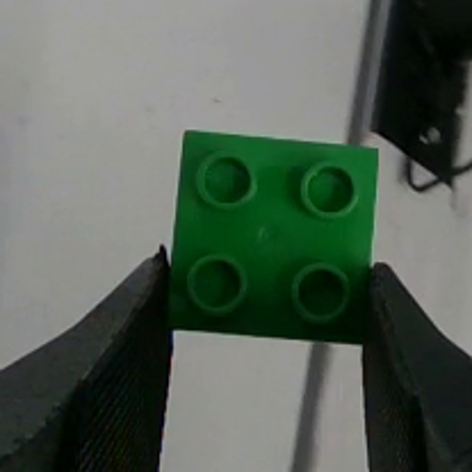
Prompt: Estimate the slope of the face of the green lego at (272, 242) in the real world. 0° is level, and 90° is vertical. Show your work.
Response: Normal (right, down, forward): x=-0.05, y=0.04, z=-1.00
Up: x=0.68, y=-0.12, z=-0.72
Result: 47 degrees

